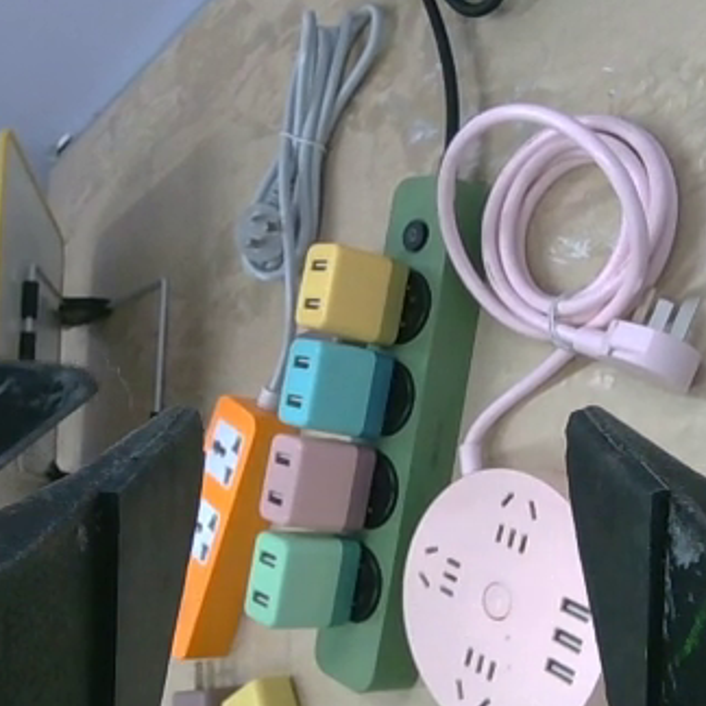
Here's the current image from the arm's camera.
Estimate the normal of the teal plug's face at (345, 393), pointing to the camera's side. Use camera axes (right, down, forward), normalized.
(0.57, 0.07, -0.82)
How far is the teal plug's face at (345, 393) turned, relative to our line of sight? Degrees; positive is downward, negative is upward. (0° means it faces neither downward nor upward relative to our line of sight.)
8
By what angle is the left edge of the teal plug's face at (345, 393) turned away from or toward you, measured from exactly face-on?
Toward by 34 degrees.
